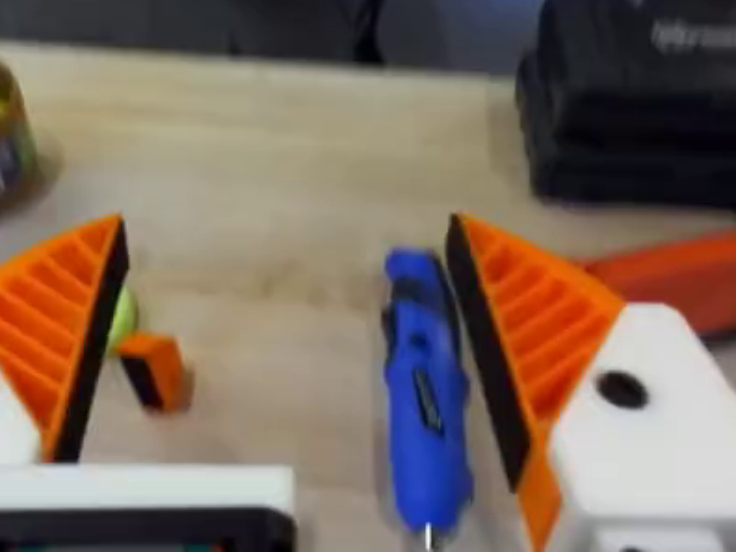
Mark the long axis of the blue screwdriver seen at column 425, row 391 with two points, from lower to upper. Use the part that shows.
column 436, row 551 and column 416, row 248

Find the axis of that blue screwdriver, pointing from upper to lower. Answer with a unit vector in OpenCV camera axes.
[0.00, 0.79, -0.62]

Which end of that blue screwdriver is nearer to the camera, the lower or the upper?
the lower end

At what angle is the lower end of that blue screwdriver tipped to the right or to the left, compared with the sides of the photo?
to the right by 4°

